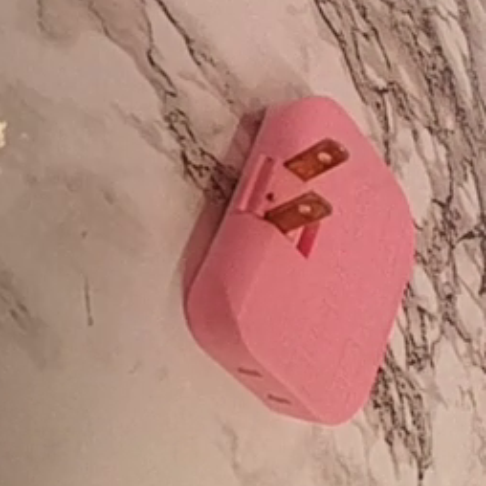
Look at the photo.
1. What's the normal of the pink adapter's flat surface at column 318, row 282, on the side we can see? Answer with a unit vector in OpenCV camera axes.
x=0.69, y=-0.04, z=-0.72
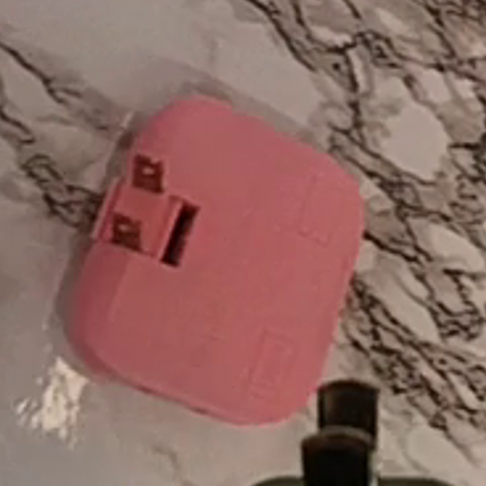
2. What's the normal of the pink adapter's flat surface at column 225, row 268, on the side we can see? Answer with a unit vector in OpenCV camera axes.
x=0.37, y=-0.15, z=-0.92
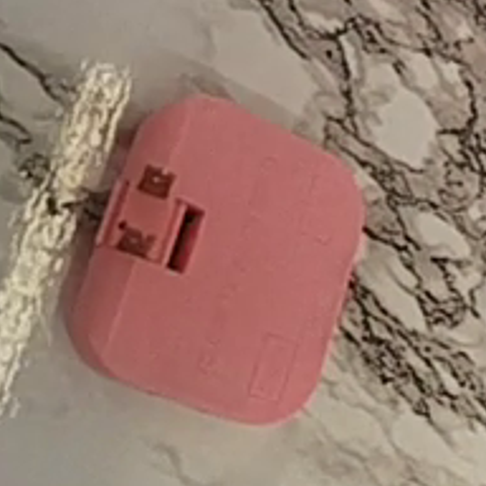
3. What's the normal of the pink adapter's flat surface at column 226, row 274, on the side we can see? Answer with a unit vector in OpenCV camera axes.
x=0.44, y=-0.07, z=-0.90
